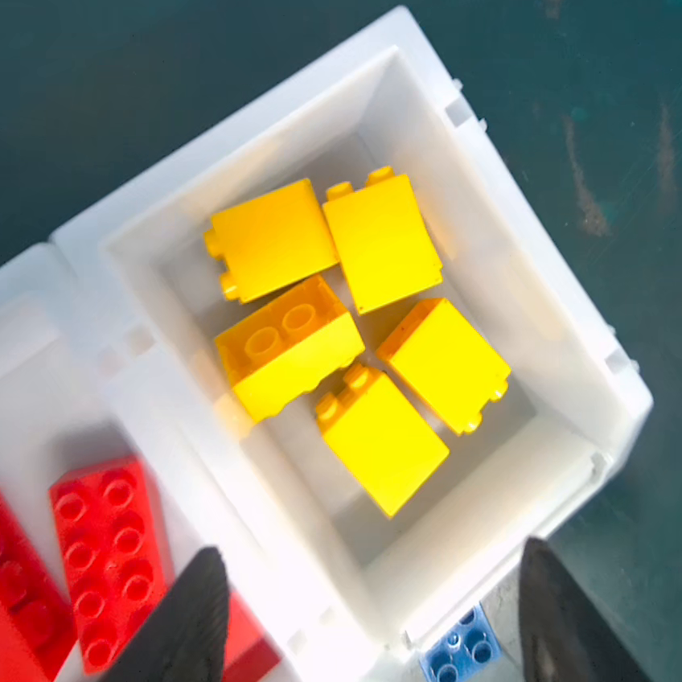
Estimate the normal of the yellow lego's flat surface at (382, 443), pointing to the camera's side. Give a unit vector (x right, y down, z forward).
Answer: [0.12, 0.14, -0.98]
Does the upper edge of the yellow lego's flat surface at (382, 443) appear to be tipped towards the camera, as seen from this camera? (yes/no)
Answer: yes
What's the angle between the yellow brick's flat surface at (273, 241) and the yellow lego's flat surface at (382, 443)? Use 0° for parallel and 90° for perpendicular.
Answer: 5 deg
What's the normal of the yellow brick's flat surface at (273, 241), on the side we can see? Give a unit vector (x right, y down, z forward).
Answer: [0.05, 0.20, -0.98]
